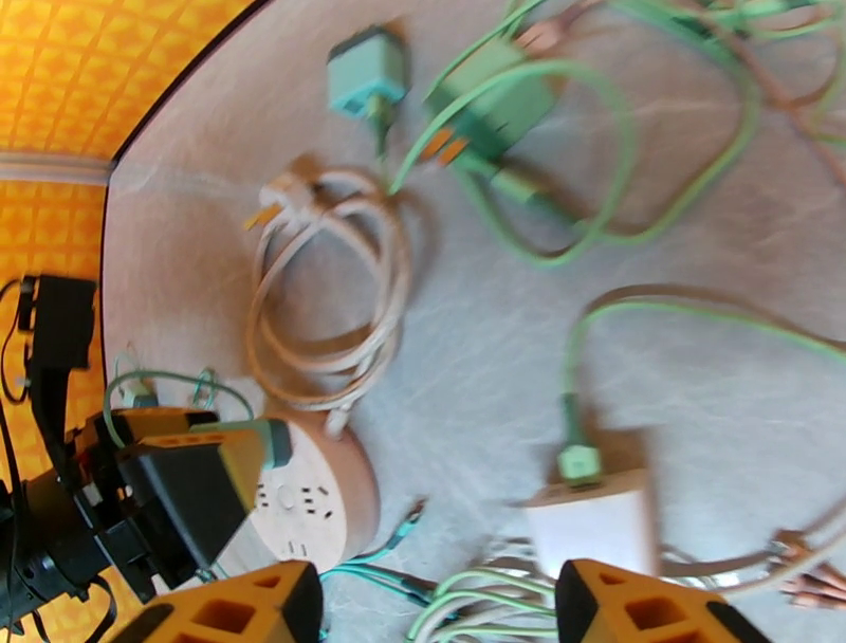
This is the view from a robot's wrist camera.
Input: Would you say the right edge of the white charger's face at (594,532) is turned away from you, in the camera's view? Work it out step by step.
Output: Normal (right, down, forward): x=-0.52, y=0.04, z=-0.85
Result: nope
